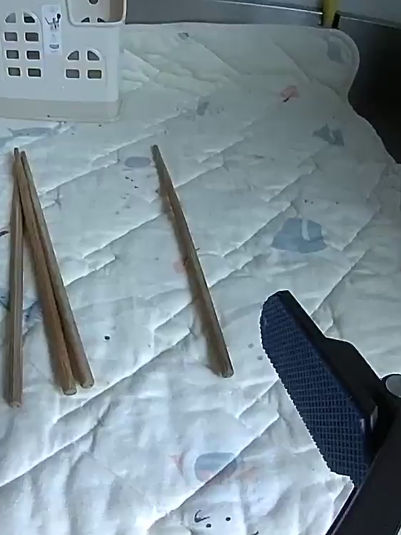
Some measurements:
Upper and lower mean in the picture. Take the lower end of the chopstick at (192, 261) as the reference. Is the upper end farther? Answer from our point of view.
Yes.
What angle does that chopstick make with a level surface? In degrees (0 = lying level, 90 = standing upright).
1 deg.
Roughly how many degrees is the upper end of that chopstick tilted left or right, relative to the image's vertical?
18 deg left.
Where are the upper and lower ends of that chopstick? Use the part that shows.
(153, 145) and (226, 377)
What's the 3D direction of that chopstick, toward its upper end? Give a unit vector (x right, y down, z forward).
x=-0.25, y=-0.72, z=0.65
